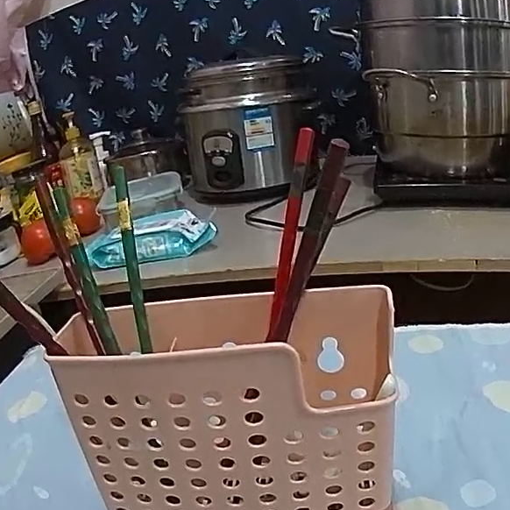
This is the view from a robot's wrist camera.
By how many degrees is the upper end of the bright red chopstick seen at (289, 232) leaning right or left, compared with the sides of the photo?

right by 9 degrees

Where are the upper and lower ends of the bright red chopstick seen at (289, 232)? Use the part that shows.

(308, 127) and (273, 339)

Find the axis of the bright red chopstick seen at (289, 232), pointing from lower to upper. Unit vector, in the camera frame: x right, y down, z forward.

x=0.14, y=-0.99, z=-0.01

